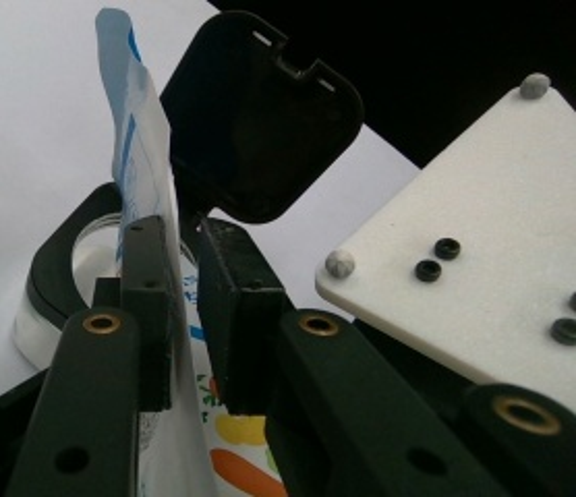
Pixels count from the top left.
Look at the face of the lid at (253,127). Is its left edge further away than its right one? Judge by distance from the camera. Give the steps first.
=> Normal (right, down, forward): [-0.16, 0.51, -0.84]
Result: Yes.
